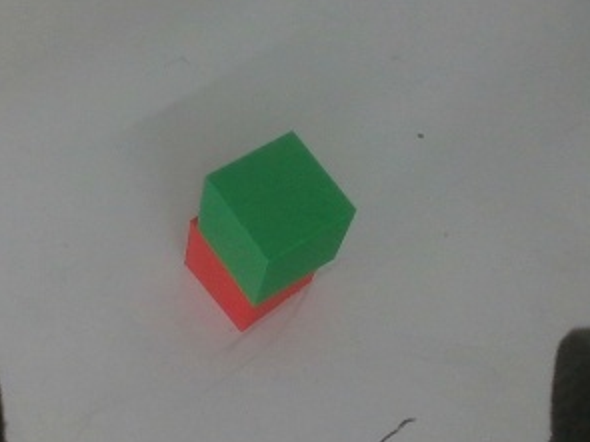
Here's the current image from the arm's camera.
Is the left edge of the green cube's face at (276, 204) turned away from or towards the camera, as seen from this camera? Towards
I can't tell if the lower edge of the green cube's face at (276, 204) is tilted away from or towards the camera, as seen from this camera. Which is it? Towards
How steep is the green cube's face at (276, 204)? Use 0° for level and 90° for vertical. 9°
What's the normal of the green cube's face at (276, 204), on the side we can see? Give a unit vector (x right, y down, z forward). [0.19, -0.36, -0.91]
